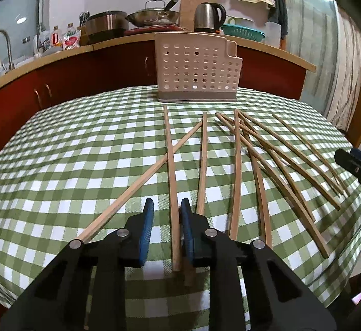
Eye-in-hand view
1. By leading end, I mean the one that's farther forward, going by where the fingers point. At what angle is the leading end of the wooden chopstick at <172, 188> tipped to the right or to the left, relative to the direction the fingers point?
2° left
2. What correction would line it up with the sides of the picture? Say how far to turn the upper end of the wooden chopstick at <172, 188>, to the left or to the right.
turn it 4° right
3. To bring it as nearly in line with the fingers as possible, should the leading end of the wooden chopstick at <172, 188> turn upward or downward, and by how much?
turn it 28° down
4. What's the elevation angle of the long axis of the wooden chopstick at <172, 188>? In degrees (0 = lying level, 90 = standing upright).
0°
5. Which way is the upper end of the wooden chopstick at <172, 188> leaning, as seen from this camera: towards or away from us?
away
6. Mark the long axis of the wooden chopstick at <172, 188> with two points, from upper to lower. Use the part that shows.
<166, 104> and <178, 271>
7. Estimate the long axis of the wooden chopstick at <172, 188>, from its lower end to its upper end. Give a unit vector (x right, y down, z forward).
[-0.10, -0.70, 0.71]
